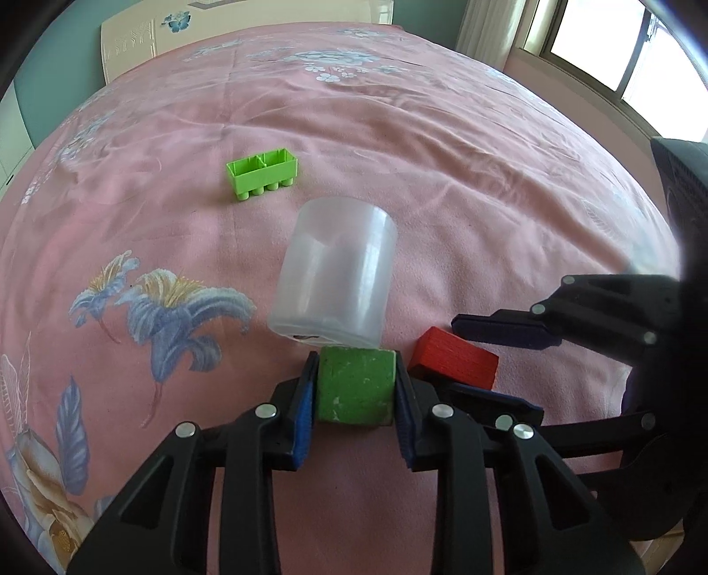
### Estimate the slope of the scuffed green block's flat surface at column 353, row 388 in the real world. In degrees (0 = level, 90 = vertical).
6°

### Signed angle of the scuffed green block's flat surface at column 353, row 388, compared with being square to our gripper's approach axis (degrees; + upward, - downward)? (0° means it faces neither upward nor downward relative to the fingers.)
40

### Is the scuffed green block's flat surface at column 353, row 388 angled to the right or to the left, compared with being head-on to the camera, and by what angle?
0°

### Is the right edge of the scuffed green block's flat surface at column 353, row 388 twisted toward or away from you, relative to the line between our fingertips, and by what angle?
0°

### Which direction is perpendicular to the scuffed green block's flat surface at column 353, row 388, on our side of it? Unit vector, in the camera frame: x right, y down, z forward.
[0.01, -0.44, -0.90]

